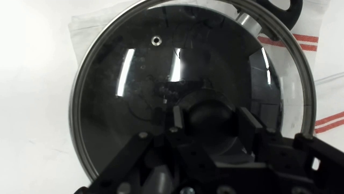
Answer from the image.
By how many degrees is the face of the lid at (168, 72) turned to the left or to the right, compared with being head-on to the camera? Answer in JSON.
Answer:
{"direction": "right", "degrees": 2}
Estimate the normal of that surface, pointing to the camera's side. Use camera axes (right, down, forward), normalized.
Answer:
(0.05, 0.07, -1.00)
